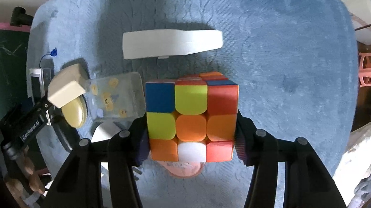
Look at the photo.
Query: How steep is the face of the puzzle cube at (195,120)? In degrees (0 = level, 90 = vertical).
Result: 3°
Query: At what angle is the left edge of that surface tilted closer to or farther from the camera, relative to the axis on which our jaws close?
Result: 2° farther from the camera
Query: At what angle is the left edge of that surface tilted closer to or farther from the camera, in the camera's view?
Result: 1° farther from the camera
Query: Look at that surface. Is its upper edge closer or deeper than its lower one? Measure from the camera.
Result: closer
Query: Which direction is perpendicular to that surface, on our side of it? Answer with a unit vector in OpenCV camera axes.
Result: x=-0.08, y=0.26, z=-0.96
